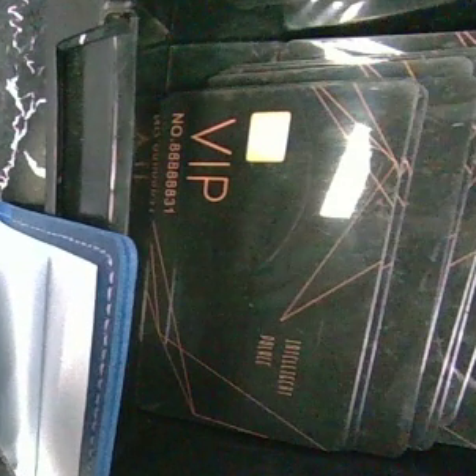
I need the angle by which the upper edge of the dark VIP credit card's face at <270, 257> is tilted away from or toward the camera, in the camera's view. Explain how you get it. Normal (right, down, forward): [-0.18, 0.09, -0.98]
Result: 7° toward.
